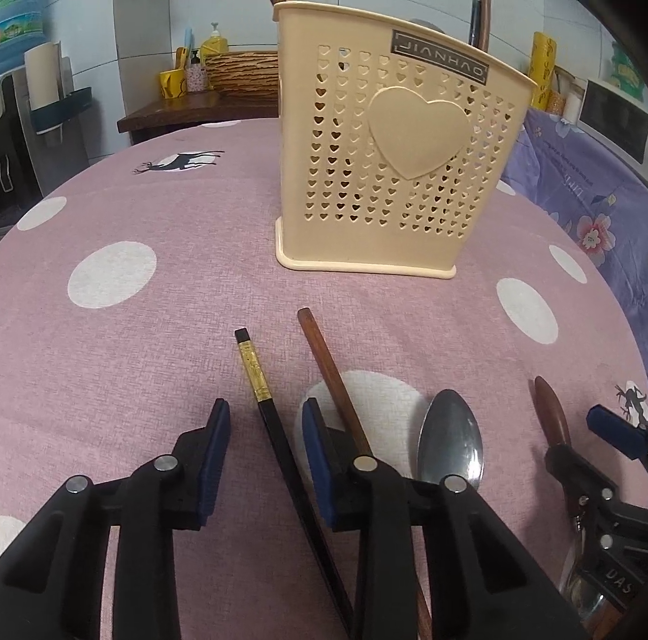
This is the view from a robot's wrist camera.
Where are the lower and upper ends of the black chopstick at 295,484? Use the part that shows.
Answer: 354,631 and 239,328
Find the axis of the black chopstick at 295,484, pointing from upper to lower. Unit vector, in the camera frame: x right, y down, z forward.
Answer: x=0.41, y=0.76, z=-0.50
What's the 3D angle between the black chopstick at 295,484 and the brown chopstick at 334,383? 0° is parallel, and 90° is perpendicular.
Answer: 2 degrees
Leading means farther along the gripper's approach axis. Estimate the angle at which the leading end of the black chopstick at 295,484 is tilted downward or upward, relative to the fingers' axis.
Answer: upward by 39 degrees
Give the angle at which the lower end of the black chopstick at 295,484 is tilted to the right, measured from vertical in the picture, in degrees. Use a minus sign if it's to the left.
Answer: 21
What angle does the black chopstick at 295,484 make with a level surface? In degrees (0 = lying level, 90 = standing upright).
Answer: 2 degrees
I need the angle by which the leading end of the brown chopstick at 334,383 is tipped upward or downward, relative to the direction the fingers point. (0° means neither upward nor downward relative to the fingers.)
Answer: upward by 39 degrees
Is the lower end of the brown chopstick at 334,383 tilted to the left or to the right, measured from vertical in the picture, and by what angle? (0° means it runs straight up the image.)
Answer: to the right by 24 degrees
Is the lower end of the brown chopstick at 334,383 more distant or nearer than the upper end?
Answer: nearer
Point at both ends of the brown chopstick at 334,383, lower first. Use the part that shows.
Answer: 367,459 and 300,309
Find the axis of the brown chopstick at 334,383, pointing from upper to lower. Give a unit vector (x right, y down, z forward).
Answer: x=0.39, y=0.76, z=-0.52
